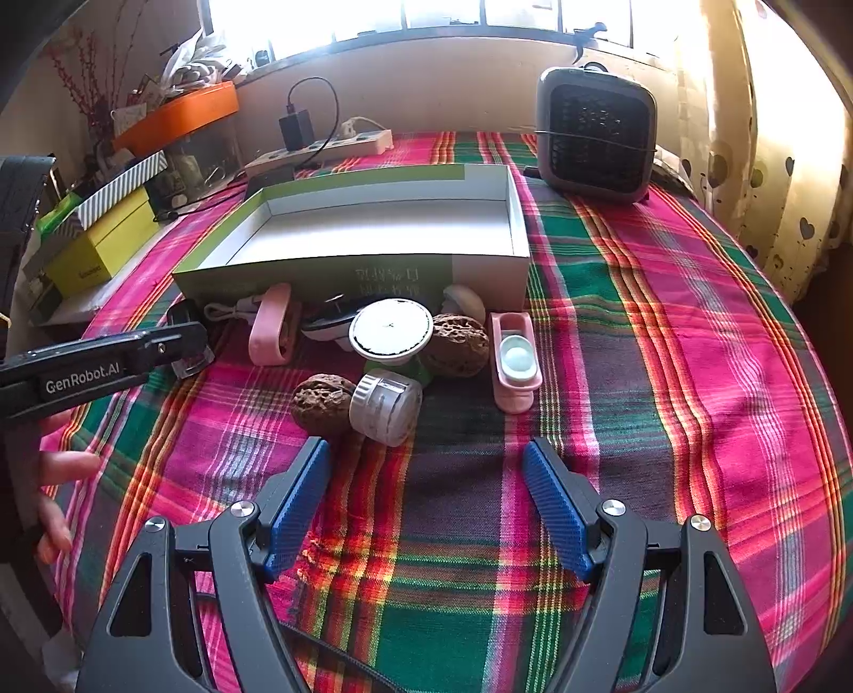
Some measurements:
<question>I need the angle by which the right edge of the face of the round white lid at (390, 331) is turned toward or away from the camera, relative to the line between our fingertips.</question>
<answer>4° toward</answer>
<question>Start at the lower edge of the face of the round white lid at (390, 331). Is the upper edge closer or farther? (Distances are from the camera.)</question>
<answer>farther</answer>
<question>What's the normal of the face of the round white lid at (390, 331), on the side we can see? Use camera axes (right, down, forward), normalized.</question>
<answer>x=-0.07, y=-0.65, z=-0.75</answer>
